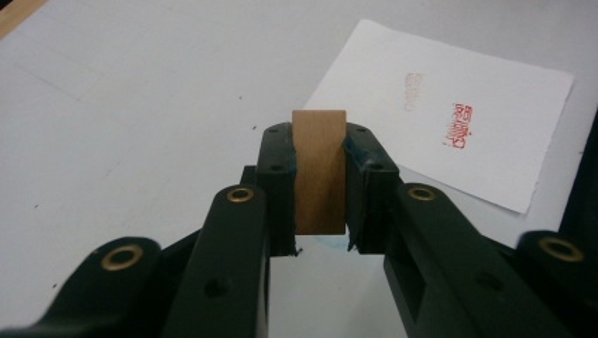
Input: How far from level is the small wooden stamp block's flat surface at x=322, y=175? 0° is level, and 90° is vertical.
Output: 38 degrees
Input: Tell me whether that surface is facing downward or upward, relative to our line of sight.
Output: downward
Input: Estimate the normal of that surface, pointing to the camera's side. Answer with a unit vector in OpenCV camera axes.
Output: (0.03, 0.19, -0.98)
